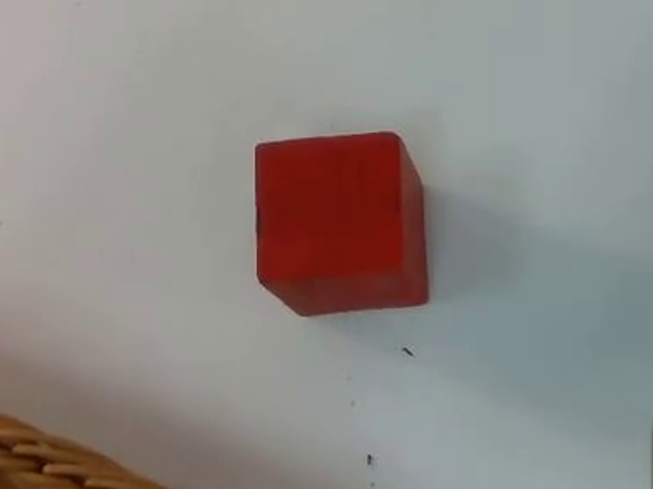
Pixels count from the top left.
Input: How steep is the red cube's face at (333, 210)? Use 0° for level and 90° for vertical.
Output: 1°
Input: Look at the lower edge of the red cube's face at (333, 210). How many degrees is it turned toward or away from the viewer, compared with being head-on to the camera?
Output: 20° toward
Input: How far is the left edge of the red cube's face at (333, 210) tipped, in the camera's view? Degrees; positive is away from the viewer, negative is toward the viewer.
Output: 15
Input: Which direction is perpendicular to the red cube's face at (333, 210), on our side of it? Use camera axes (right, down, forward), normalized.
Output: [-0.25, -0.30, -0.92]
